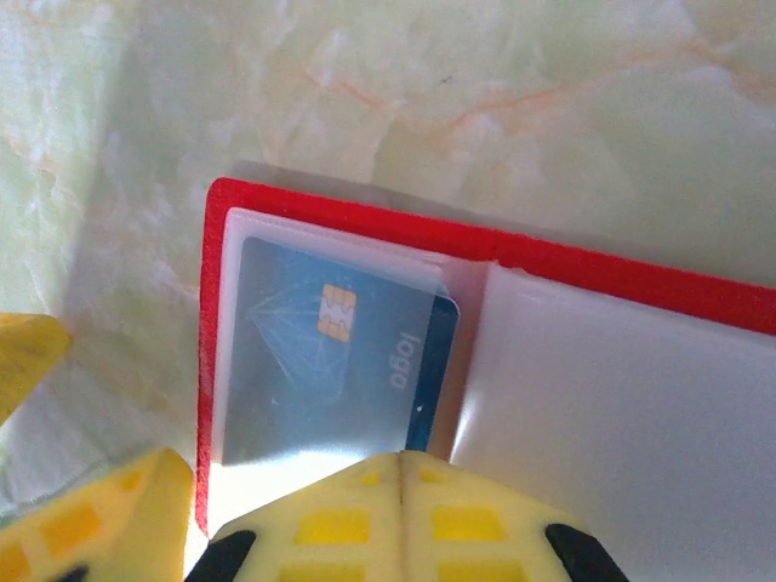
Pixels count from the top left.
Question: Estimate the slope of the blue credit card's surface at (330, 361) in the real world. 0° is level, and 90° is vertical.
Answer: 3°

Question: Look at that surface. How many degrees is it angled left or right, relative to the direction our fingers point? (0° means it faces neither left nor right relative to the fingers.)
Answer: 30° left

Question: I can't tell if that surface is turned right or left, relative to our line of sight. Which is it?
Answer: Left

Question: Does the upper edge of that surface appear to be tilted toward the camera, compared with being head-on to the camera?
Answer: Yep

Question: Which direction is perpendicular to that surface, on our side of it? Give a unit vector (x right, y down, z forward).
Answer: (-0.50, 0.17, -0.85)

